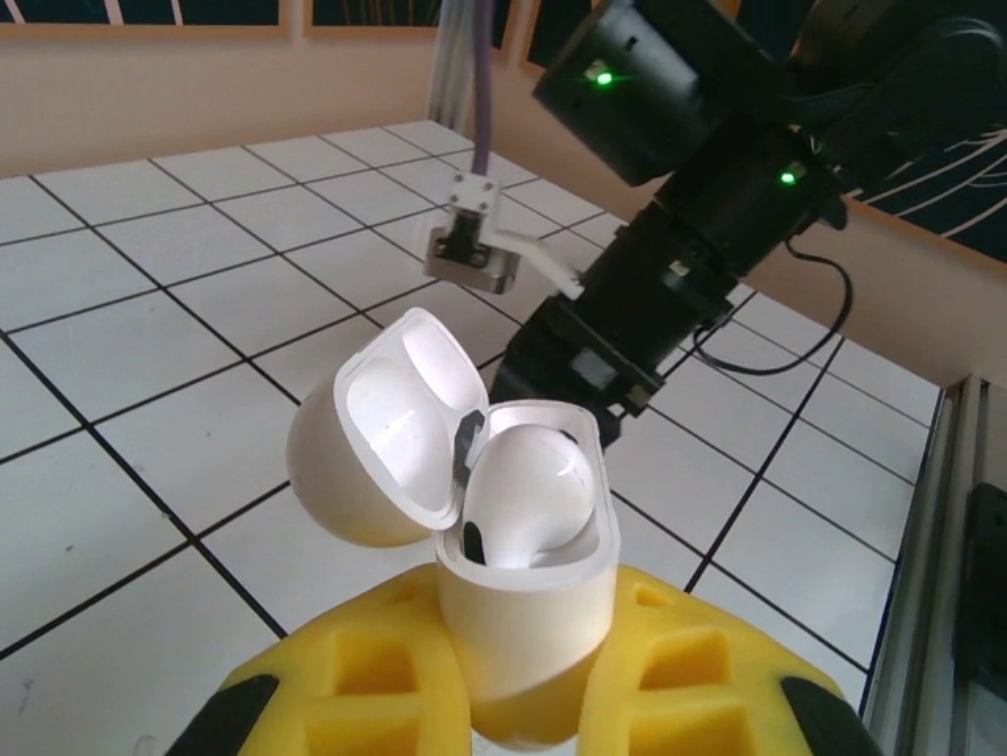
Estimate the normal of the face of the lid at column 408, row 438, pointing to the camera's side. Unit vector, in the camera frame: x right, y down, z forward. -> (0.80, -0.50, -0.34)
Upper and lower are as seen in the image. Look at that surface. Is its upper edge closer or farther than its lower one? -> farther
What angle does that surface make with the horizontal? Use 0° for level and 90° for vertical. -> 40 degrees
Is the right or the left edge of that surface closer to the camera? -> left
